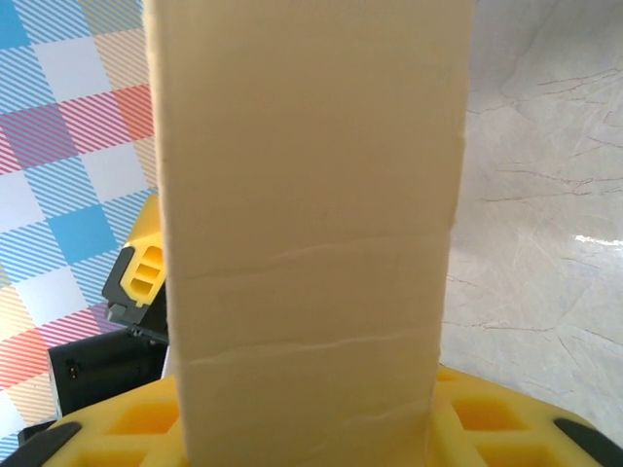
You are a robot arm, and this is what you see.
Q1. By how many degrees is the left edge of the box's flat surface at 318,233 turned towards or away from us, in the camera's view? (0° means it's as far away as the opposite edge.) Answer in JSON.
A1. {"direction": "towards", "degrees": 12}

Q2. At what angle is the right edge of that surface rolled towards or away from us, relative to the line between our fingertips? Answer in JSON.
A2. {"direction": "away", "degrees": 11}

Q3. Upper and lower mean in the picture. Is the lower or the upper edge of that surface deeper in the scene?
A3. Lower

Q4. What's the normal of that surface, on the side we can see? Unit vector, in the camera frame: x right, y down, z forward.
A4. [0.18, 0.17, -0.97]

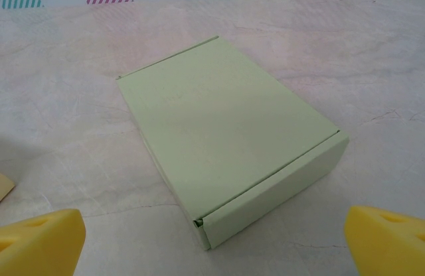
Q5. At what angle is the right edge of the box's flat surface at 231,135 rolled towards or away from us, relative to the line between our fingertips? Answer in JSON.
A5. {"direction": "towards", "degrees": 6}

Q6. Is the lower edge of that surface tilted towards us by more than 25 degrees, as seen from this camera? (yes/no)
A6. Yes

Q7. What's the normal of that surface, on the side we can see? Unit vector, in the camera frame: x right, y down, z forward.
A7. [-0.11, -0.60, -0.79]

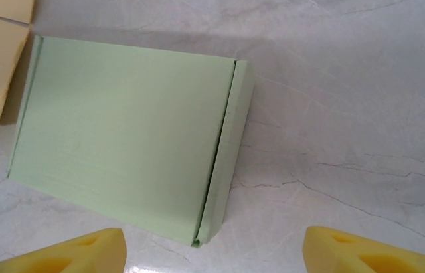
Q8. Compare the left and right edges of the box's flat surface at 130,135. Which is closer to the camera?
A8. Right

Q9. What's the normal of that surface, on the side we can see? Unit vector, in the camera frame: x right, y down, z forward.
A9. [-0.27, -0.10, -0.96]

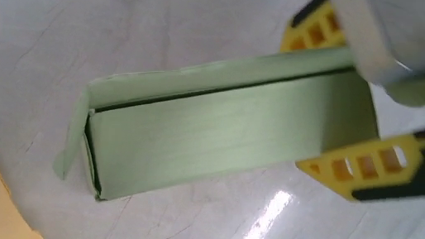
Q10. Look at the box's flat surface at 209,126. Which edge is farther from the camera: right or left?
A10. Right

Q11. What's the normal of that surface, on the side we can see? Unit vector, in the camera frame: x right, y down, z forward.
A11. [0.40, -0.09, -0.91]

